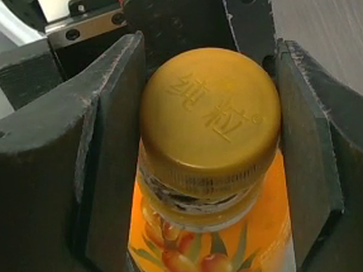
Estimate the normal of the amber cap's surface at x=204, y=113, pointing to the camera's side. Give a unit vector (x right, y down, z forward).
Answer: [-0.08, -0.42, -0.91]
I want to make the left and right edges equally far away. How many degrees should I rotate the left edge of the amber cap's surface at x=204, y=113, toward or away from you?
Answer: turn it toward me by 3 degrees
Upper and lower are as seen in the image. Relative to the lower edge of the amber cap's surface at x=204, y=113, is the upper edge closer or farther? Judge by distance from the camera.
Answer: farther
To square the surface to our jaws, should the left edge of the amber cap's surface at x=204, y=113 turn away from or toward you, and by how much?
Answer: turn it toward me by 1 degree
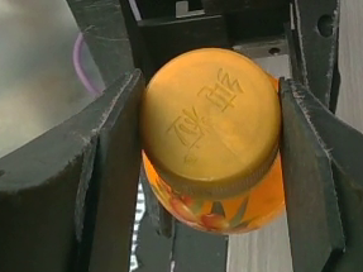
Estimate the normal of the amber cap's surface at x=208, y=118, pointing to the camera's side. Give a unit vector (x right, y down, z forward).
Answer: [-0.14, -0.22, -0.97]
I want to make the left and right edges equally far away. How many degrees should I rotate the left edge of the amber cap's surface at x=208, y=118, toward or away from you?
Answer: turn it toward me by 6 degrees
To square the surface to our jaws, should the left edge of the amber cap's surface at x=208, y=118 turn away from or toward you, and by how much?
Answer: turn it toward me by 4 degrees
